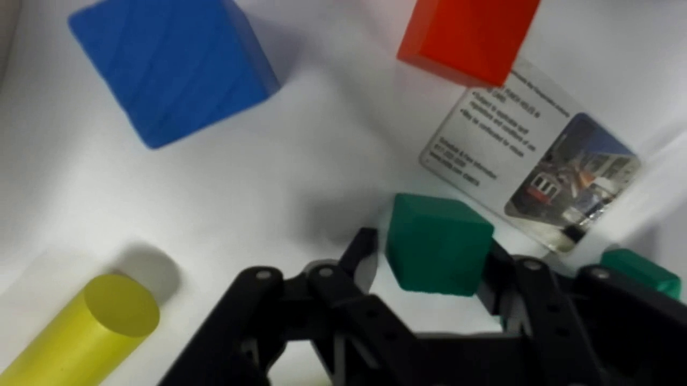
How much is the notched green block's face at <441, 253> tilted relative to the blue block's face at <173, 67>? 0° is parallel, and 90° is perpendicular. 6 degrees
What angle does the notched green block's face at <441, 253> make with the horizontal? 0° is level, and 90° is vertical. 5 degrees
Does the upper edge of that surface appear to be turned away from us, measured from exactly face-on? nope
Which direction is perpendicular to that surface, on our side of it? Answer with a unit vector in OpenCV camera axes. (0.02, 0.26, -0.97)
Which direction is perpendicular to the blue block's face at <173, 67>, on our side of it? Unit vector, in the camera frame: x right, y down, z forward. (0.11, 0.32, -0.94)
